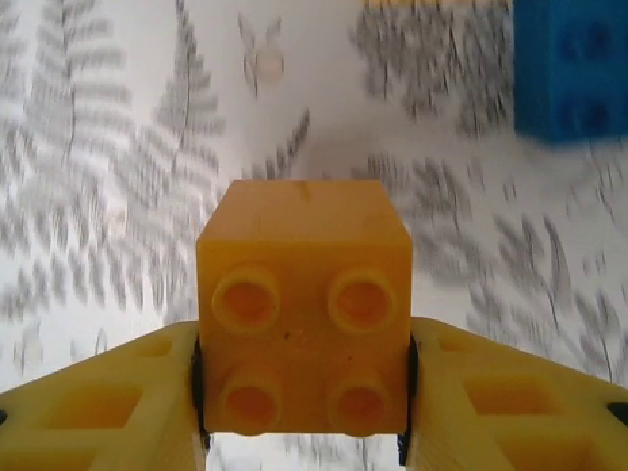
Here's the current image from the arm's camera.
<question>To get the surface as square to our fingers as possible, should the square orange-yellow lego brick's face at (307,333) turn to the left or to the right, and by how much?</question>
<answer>Turn it to the right by 3°</answer>
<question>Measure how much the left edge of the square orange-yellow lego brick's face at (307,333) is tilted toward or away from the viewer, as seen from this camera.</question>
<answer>Away from the viewer by 2°</answer>
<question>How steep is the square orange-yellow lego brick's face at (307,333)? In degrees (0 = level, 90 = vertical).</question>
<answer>6°</answer>
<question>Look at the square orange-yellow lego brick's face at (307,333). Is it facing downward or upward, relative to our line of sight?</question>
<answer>Downward</answer>
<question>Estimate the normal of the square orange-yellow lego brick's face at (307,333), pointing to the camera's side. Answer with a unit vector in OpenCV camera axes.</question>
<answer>x=-0.02, y=0.31, z=-0.95</answer>
